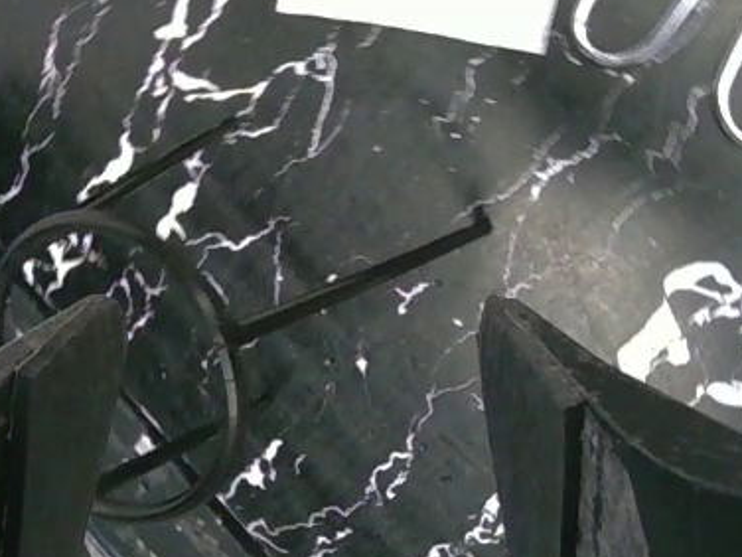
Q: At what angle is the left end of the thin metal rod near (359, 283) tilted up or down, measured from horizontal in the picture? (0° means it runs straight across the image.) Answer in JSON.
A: {"direction": "down", "degrees": 24}
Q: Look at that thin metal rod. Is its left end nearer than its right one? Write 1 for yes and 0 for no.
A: 0
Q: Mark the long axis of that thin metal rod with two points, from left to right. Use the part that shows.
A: (226, 341) and (491, 225)
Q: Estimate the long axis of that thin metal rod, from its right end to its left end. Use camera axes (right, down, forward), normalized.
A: (-0.82, 0.36, 0.45)
